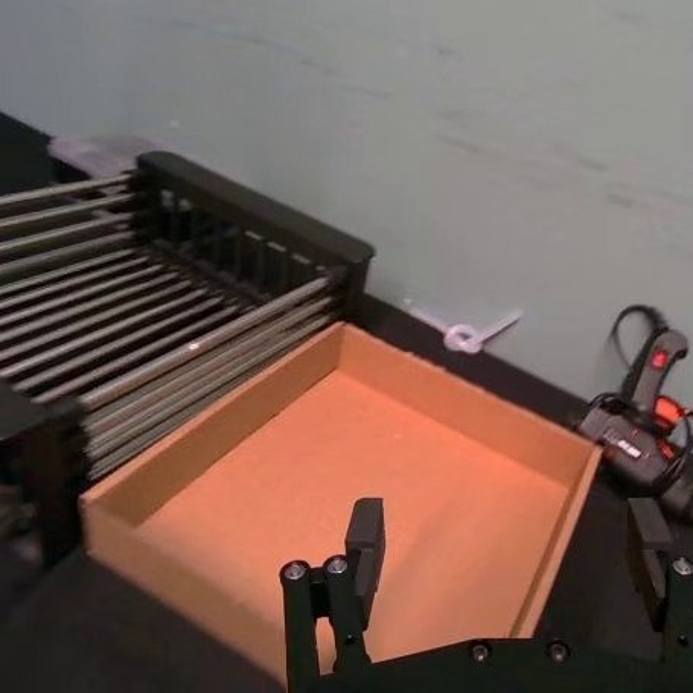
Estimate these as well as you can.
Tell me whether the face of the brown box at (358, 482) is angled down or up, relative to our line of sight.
up
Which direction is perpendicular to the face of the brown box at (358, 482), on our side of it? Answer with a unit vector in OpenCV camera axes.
x=0.13, y=-0.81, z=-0.57
